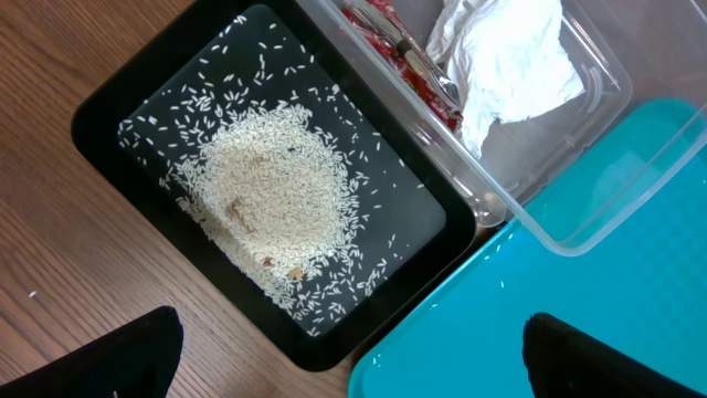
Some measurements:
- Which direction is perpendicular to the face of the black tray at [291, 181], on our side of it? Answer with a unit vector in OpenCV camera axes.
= [0.08, 0.11, -0.99]
